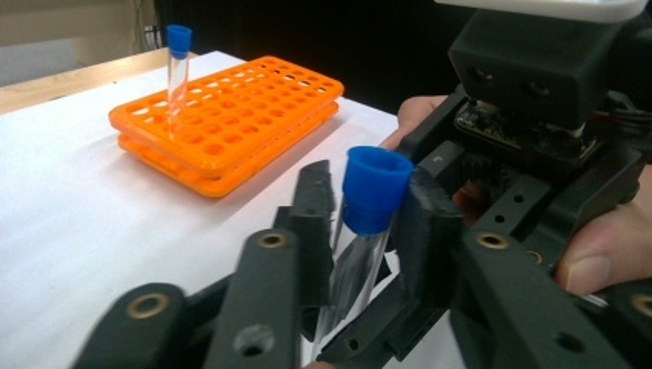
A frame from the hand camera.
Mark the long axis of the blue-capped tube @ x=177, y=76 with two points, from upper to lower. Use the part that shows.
x=180, y=25 and x=175, y=124

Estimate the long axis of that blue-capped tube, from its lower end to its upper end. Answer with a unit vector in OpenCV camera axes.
[0.31, -0.74, -0.60]

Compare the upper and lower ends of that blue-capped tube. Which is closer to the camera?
upper

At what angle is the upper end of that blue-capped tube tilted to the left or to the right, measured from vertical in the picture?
right by 3°

